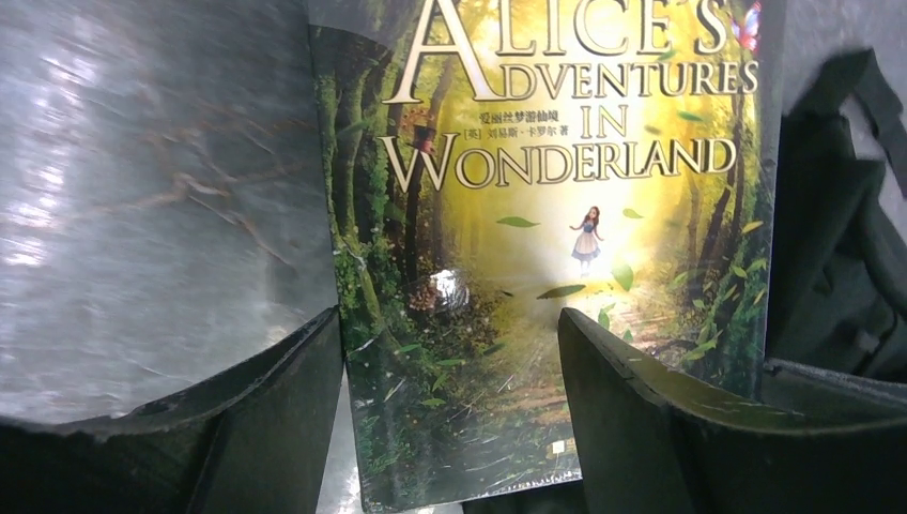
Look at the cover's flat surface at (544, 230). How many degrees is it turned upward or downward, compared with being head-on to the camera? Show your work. Normal (right, down, forward): (0.18, 0.18, -0.97)
Result: Downward by 8°
